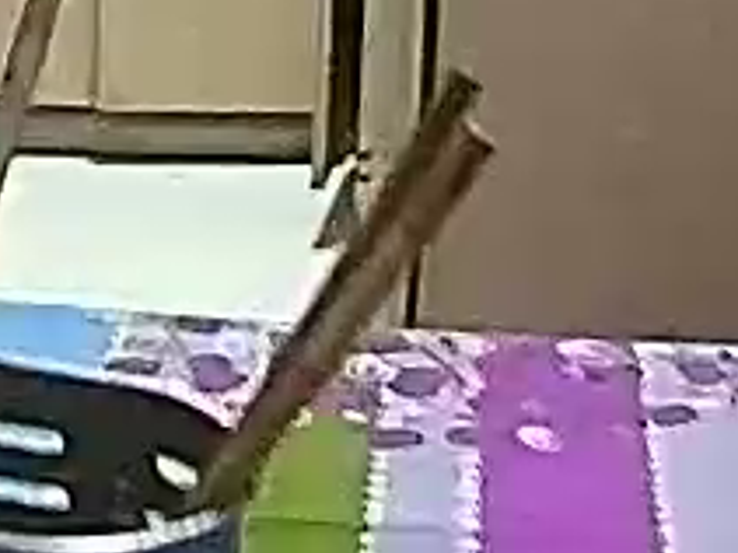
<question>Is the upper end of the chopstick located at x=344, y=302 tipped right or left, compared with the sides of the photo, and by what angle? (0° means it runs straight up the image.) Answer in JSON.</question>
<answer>{"direction": "right", "degrees": 34}</answer>
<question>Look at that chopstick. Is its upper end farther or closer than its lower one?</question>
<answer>closer</answer>
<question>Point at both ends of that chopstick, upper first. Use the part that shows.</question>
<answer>x=485, y=87 and x=196, y=512</answer>
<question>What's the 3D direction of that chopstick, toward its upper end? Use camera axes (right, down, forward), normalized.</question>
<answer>[0.55, -0.81, -0.18]</answer>
